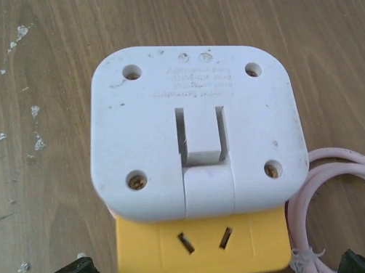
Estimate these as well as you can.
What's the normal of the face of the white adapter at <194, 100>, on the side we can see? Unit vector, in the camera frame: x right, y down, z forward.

(0.02, -0.42, -0.91)

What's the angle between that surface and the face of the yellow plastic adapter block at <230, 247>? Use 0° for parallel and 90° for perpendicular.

6 degrees

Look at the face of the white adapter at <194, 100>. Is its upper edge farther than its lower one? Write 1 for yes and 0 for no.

1

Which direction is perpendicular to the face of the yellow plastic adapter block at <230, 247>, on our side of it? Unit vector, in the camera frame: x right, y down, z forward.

(0.01, -0.33, -0.94)

